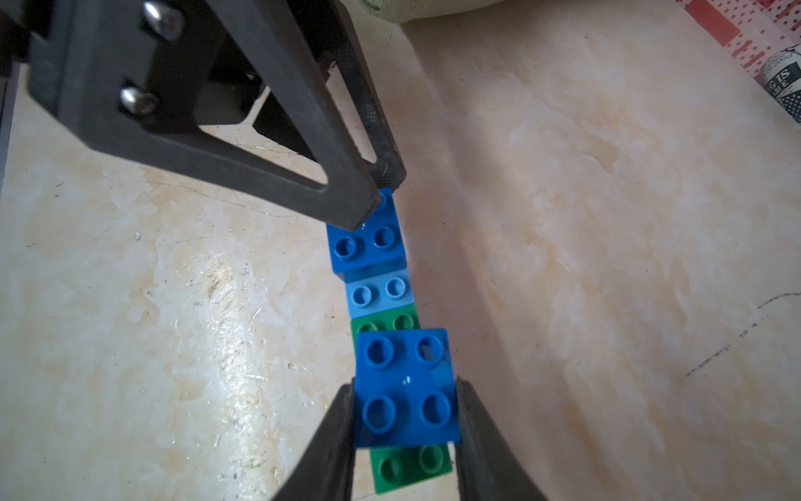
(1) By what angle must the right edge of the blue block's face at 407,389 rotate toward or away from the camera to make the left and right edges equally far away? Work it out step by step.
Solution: Normal (right, down, forward): x=0.03, y=-0.45, z=-0.89
Result: turn it 3 degrees toward the camera
